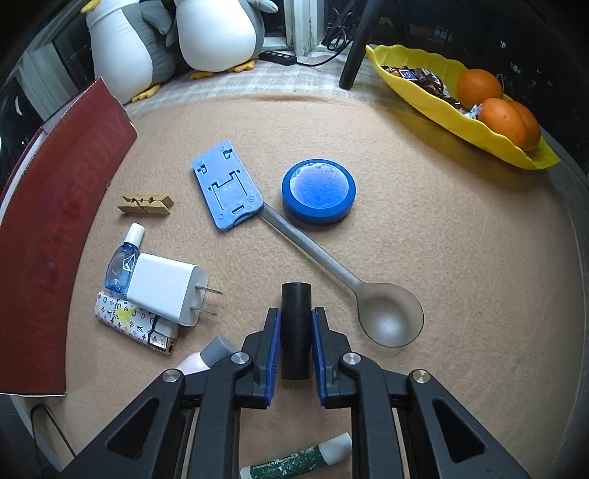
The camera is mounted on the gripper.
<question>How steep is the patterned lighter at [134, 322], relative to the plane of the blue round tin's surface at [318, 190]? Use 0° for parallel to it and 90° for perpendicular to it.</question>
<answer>1 degree.</answer>
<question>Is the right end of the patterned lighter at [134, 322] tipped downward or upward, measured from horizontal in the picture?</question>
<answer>Down.</answer>
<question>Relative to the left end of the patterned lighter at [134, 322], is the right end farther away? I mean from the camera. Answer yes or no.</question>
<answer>No.</answer>
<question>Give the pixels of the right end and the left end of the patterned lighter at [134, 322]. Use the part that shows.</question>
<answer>[175, 343] and [96, 298]</answer>
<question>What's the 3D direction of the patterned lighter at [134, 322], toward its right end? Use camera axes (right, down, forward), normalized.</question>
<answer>(0.97, 0.21, -0.12)</answer>
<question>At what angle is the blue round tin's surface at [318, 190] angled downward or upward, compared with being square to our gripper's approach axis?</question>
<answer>Up by 32 degrees.</answer>
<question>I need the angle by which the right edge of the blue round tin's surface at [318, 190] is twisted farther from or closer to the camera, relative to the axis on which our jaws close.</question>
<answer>Closer by 3 degrees.</answer>
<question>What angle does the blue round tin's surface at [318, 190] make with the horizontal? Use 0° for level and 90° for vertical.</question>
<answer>3 degrees.</answer>
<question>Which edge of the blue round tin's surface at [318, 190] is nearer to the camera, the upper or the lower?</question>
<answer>Lower.</answer>
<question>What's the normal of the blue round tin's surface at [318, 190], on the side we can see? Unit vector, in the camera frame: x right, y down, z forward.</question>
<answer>(-0.05, -0.36, -0.93)</answer>
